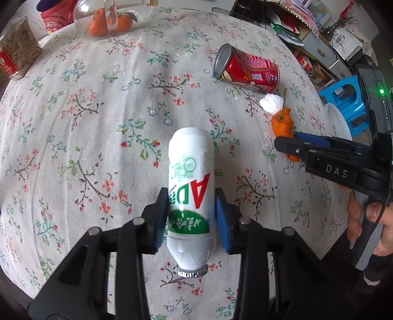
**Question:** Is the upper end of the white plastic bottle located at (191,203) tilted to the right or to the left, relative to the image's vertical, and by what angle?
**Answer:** 0 degrees

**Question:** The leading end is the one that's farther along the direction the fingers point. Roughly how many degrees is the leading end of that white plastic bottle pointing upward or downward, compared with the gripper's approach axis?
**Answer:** 57 degrees upward

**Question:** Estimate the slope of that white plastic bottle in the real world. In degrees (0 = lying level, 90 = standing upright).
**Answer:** 1 degree

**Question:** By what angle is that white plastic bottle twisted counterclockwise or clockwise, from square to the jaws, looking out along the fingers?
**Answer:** 0 degrees

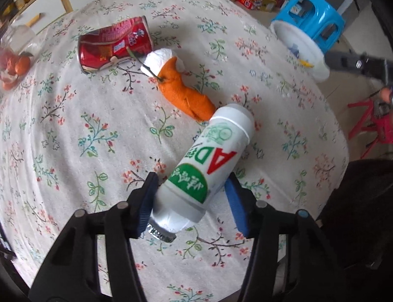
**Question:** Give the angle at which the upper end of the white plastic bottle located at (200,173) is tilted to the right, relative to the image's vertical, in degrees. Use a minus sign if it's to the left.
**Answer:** 34

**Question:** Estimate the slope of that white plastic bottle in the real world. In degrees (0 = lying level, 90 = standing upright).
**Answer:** 4 degrees

